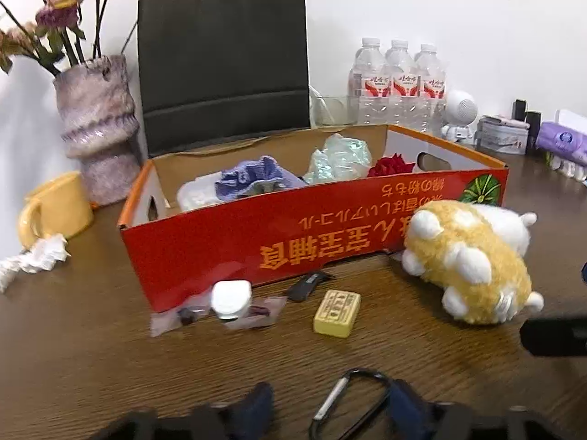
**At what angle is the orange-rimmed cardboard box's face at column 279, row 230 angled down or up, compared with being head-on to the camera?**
27 degrees down

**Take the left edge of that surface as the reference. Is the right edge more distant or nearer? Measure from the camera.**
More distant

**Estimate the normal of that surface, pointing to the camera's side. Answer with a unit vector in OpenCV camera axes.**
(0.30, 0.41, -0.86)

